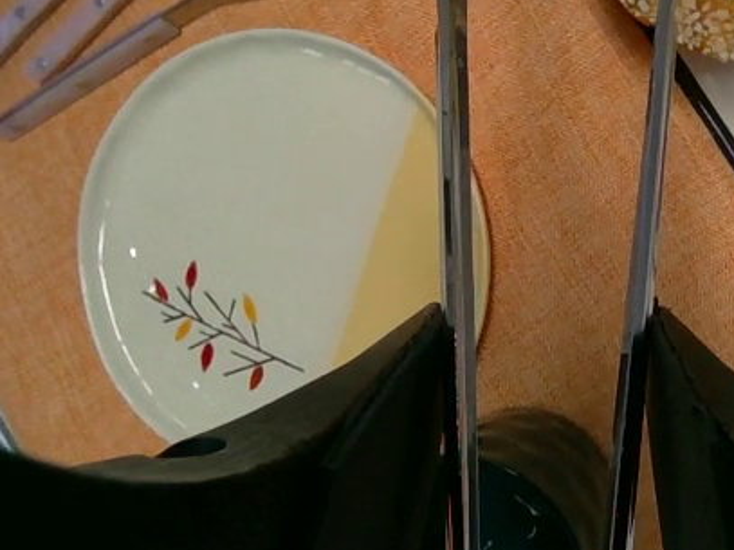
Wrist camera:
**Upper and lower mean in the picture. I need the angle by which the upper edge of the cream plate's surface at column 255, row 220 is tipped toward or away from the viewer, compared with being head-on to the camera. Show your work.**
Normal (right, down, forward): x=-0.44, y=0.08, z=-0.89
Result: Toward by 1°.

